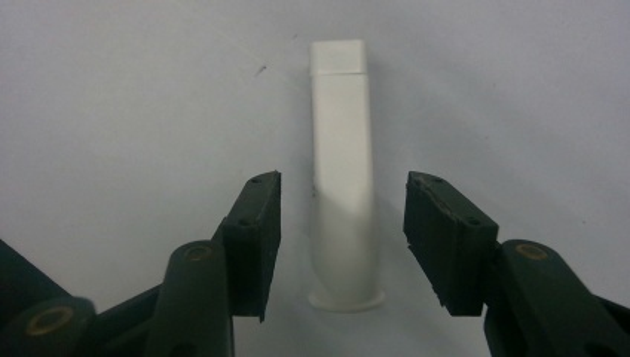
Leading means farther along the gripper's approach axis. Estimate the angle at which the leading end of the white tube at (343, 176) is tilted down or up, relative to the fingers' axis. Up by 67°.
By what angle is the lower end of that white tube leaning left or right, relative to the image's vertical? Right by 1°.
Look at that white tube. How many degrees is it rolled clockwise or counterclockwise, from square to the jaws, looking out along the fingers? Counterclockwise by 1°.
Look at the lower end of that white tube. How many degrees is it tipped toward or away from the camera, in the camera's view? Toward the camera by 6°.
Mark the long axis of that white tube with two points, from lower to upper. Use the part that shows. (346, 311) and (340, 40)
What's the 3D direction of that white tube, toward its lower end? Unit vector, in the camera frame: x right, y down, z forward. (0.02, 1.00, -0.09)
